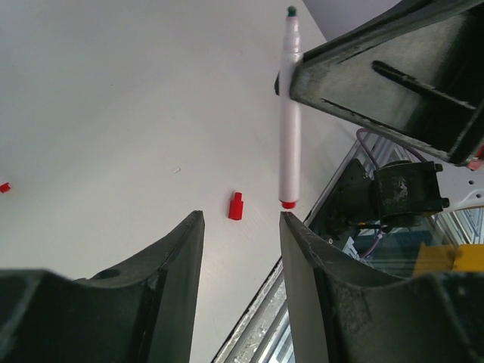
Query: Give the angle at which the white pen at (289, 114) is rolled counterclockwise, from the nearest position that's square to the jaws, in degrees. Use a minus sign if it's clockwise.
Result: 4
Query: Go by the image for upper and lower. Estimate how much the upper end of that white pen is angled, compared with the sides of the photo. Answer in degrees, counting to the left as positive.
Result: 1
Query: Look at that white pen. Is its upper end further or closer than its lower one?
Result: closer
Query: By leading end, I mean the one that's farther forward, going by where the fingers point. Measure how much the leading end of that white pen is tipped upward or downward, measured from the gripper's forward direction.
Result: up by 65 deg
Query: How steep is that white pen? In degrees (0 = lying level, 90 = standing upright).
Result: 28 deg
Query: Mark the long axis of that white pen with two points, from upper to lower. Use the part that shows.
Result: (288, 6) and (290, 208)
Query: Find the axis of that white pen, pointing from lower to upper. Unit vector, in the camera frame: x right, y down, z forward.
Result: x=-0.08, y=-0.91, z=-0.41
